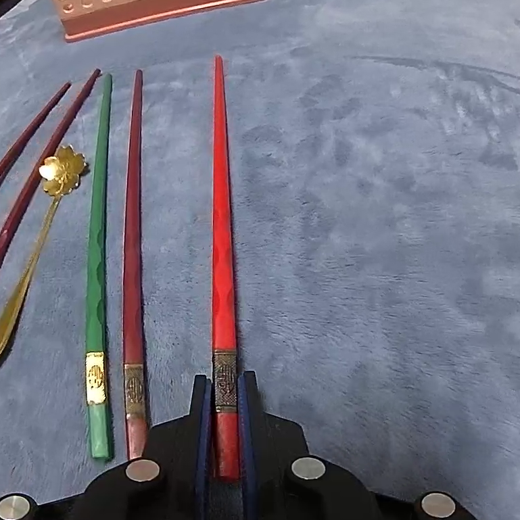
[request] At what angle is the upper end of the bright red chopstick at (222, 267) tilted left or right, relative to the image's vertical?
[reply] 1 degree left
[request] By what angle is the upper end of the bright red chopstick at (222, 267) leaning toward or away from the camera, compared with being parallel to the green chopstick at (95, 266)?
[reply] 2 degrees away
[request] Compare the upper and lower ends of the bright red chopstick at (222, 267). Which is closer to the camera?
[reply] lower
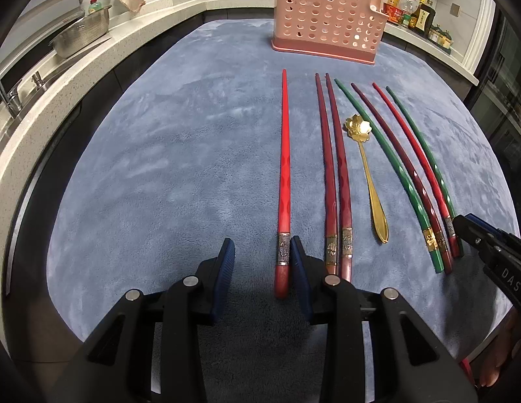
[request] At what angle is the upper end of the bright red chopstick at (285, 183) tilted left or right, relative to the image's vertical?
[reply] 1 degree right
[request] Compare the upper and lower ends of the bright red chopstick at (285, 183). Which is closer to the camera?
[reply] lower
